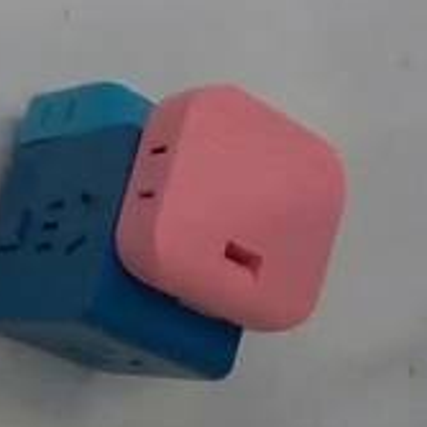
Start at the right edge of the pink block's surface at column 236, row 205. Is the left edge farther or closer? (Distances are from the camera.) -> Closer.
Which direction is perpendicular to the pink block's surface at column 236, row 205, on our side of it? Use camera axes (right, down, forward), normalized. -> [0.70, -0.07, -0.71]
